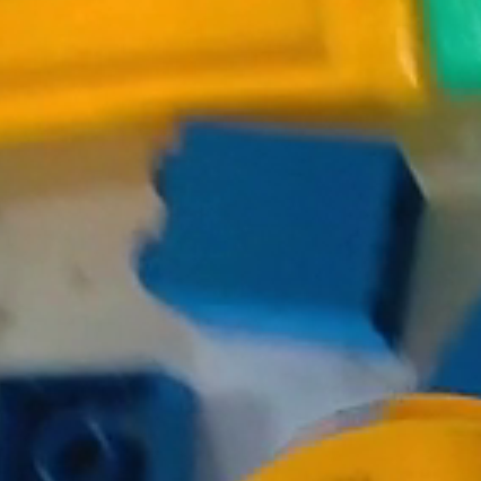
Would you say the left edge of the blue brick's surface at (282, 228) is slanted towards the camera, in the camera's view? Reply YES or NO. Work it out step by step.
Normal (right, down, forward): x=-0.30, y=-0.27, z=-0.92
Result: NO
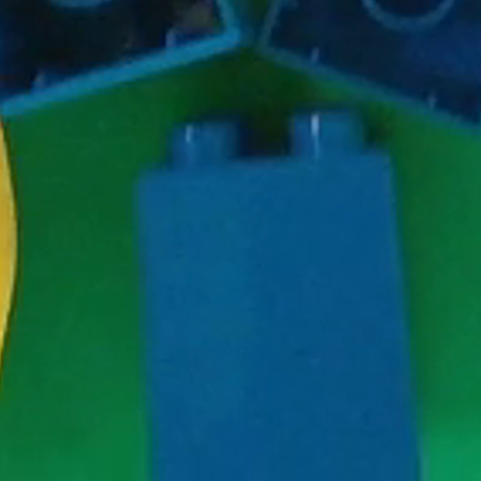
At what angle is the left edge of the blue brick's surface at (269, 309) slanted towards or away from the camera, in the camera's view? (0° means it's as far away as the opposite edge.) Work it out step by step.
Normal (right, down, forward): x=-0.12, y=0.14, z=-0.98
Result: Away from the camera by 6 degrees.
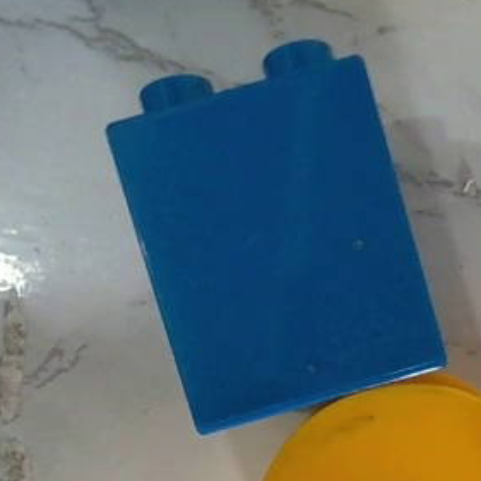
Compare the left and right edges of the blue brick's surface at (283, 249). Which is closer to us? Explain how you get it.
Normal (right, down, forward): x=-0.24, y=-0.14, z=-0.96
Result: The right edge.
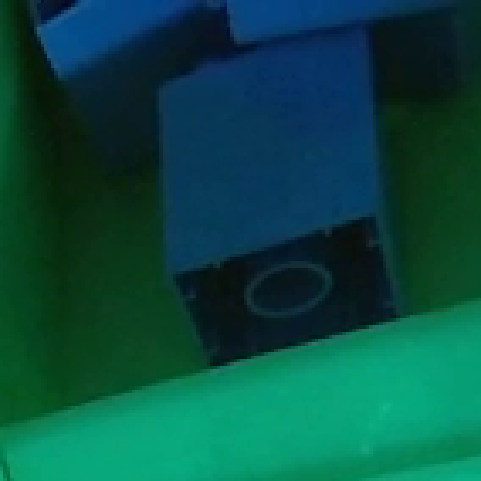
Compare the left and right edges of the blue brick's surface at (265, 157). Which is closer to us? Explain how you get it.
Normal (right, down, forward): x=-0.26, y=-0.59, z=-0.77
Result: The right edge.
